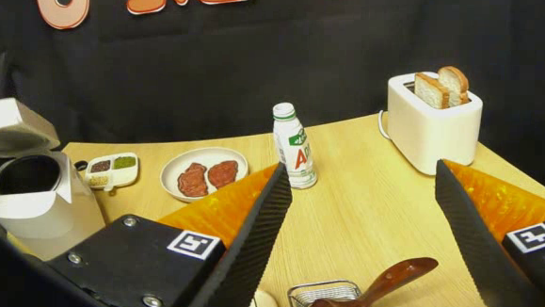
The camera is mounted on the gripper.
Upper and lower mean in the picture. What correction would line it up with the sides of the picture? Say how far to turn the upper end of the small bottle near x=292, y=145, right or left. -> turn it right by 18°
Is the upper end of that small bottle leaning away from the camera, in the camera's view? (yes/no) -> no
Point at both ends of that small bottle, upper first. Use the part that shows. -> x=279, y=103 and x=306, y=187
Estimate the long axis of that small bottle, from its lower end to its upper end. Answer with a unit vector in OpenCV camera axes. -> [-0.24, -0.84, -0.48]
